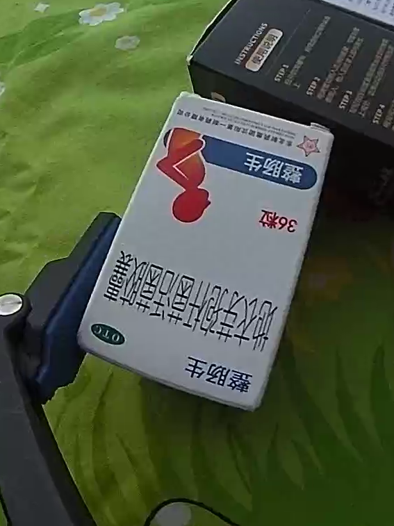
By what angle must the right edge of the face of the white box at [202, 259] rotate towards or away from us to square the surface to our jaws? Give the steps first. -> Normal (right, down, forward): [-0.11, -0.20, -0.97]
Line between the fingertips: [0.99, 0.03, -0.13]
Result: turn it towards us by 1 degree
